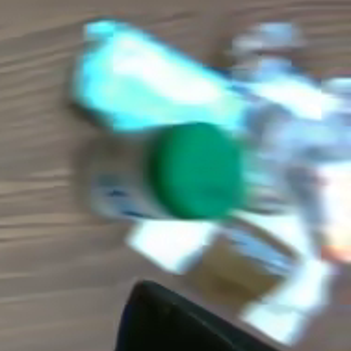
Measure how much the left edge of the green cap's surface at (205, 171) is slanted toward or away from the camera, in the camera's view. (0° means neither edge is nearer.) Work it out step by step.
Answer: Normal (right, down, forward): x=0.74, y=-0.04, z=-0.67
Result: toward the camera by 50 degrees
